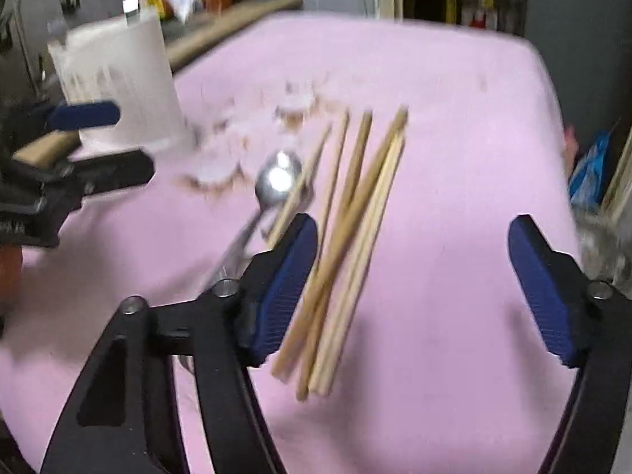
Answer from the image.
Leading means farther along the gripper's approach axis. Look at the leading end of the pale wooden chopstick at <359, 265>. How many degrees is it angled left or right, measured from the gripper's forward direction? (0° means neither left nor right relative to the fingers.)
10 deg right

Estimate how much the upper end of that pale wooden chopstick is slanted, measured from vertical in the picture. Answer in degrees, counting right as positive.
17

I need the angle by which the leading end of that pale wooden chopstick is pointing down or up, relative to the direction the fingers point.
20 deg up

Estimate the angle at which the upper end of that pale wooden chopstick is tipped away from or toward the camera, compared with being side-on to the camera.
36 deg away

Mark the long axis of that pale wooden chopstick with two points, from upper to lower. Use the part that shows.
<400, 133> and <319, 394>

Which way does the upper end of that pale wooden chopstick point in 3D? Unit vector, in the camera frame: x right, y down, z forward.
x=0.34, y=-0.78, z=0.53

